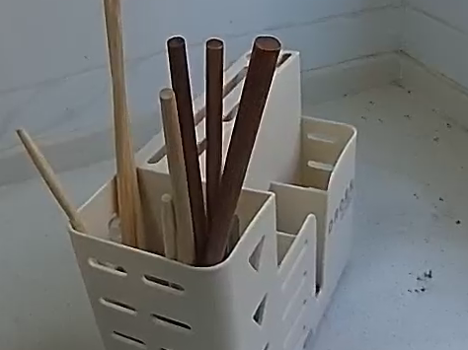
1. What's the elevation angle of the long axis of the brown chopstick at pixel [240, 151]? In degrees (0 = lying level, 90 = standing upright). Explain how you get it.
Ends: upper [271, 36]; lower [208, 265]
Axis, lower to upper (right, down, forward): (0.19, -0.68, -0.71)
Up: (-0.07, -0.83, -0.56)
Result: 71 degrees
